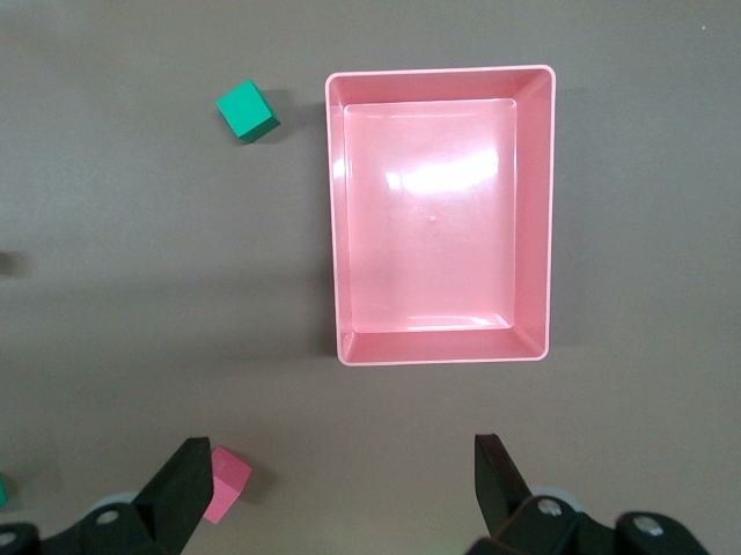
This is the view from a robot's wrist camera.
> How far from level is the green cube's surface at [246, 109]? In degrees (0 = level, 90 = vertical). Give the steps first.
Normal (right, down, forward): [-0.03, 0.15, -0.99]
Up: [-0.03, 0.16, -0.99]
Result: 1°
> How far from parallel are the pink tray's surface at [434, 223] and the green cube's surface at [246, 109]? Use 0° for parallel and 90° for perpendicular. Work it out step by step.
Normal (right, down, forward): [-0.04, 0.16, -0.99]
Other normal: [-0.03, 0.15, -0.99]
Result: 1°
